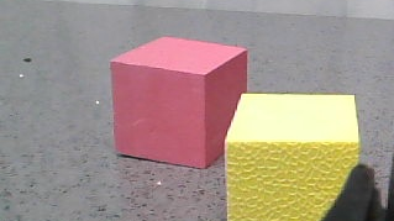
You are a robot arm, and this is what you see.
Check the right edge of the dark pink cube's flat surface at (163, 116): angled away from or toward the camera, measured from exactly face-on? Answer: toward
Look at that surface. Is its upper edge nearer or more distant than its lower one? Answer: nearer
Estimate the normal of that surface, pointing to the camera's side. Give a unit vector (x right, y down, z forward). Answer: (-0.47, 0.34, -0.82)
